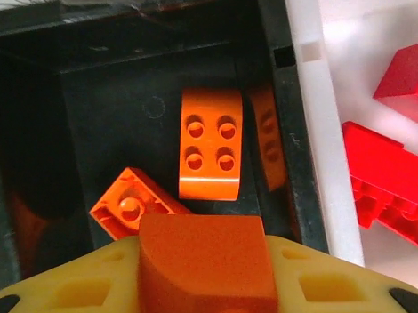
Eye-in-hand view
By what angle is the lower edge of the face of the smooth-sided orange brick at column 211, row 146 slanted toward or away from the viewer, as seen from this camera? 4 degrees away.
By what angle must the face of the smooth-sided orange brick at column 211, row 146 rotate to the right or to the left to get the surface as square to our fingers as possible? Turn it 1 degree right.
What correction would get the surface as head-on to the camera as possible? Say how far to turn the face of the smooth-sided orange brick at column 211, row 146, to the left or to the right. Turn it 1 degree left.
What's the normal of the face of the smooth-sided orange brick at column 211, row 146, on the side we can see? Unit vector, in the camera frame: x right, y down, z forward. (0.00, 0.09, -1.00)
